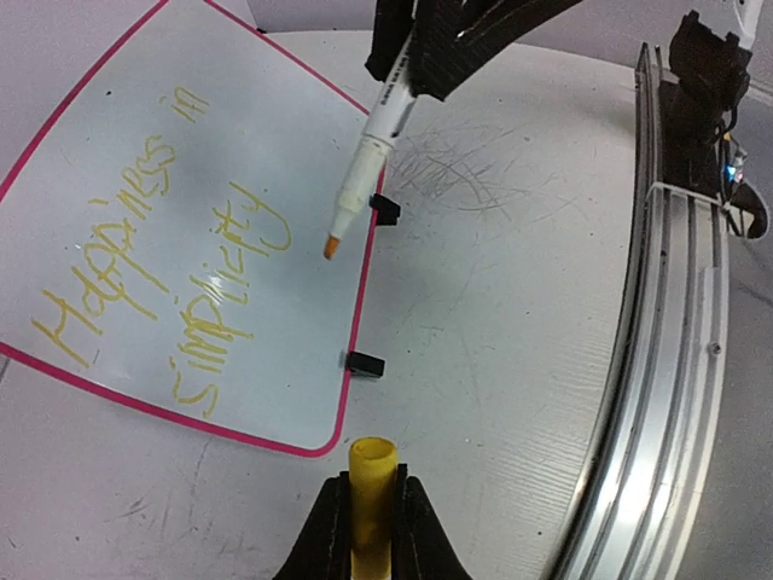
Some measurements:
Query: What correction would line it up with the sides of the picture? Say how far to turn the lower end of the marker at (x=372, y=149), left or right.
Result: turn it right by 22°
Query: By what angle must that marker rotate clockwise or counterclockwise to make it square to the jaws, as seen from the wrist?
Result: turn it counterclockwise by 23°
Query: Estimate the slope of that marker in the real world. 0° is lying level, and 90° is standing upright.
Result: 34°
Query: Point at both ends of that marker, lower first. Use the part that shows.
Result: (x=329, y=259) and (x=419, y=39)
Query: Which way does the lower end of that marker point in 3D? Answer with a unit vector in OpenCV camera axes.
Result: (-0.38, 0.90, 0.23)
